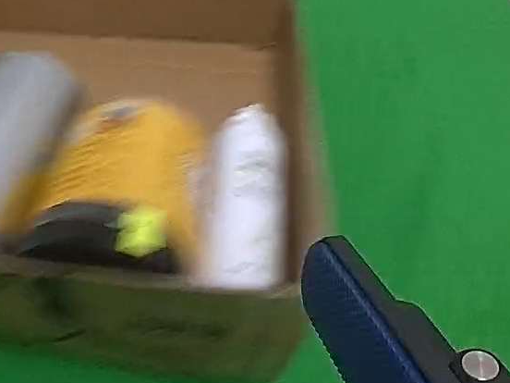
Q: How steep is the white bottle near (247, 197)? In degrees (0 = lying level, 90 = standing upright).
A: 1 deg
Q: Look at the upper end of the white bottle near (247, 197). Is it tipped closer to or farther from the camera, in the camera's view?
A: Farther
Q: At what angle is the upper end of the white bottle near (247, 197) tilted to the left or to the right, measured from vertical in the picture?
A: Right by 3 deg
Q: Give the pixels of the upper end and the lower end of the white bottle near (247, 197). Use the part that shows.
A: (250, 103) and (240, 290)
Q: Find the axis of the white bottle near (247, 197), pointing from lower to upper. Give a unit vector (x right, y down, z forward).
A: (0.02, -0.65, 0.76)
